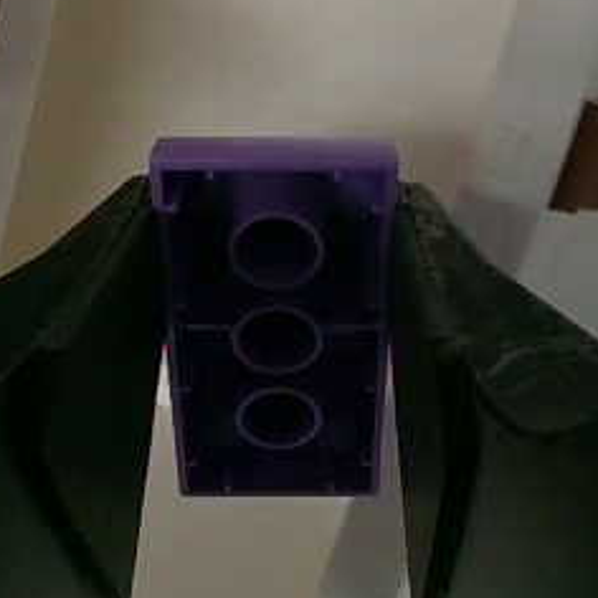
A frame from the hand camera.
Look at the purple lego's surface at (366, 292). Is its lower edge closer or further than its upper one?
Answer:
Further.
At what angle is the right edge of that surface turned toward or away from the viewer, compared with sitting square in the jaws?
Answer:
Away from the viewer by 2°.
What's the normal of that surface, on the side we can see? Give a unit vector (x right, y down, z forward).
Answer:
(0.01, 0.54, -0.84)
